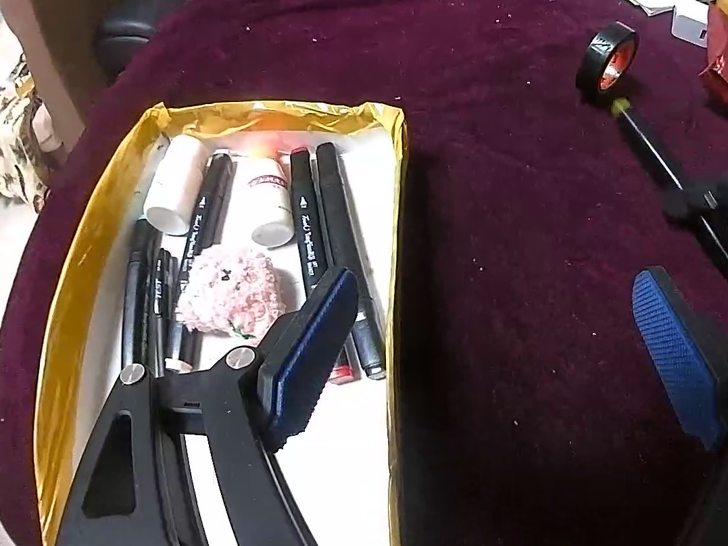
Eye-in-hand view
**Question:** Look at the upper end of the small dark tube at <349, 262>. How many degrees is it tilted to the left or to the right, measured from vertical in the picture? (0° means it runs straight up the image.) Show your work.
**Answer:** Ends: upper <324, 143>; lower <384, 378>
Result: to the left by 14 degrees

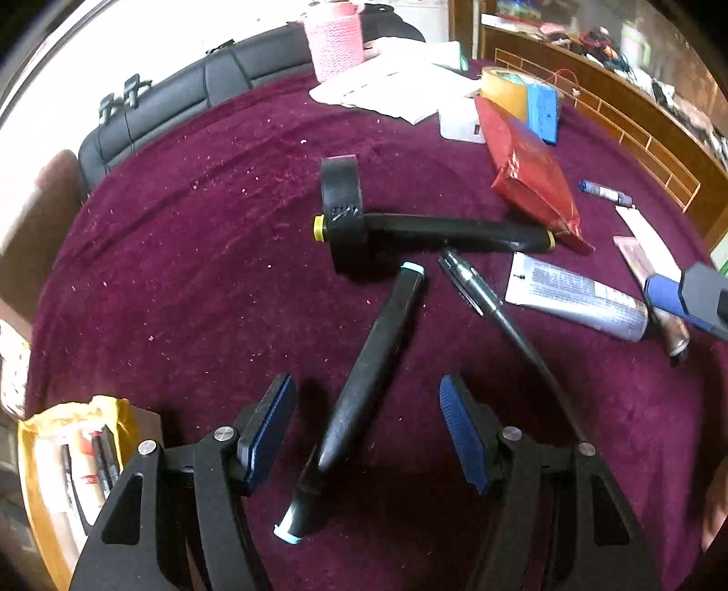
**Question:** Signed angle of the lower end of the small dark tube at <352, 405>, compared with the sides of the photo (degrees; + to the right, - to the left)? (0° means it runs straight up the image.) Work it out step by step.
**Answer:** Ends: lower <284, 540>; upper <416, 264>
Result: -26

